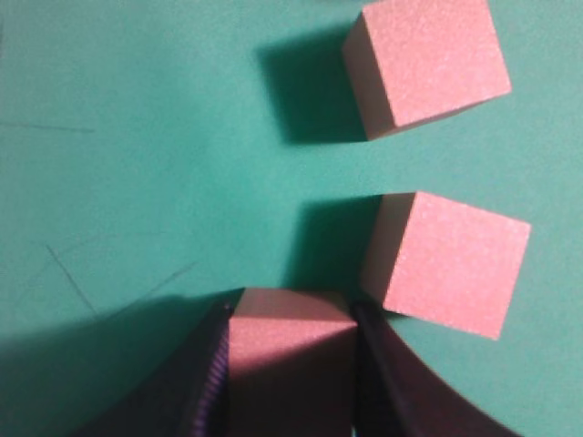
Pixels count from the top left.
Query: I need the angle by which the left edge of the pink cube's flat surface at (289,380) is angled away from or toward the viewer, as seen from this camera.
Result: Toward by 2 degrees.
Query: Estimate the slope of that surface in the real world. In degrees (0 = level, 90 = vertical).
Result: 3 degrees.
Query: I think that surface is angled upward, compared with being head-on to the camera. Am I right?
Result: Nope.
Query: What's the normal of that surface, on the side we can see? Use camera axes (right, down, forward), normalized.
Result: [0.04, 0.10, -0.99]
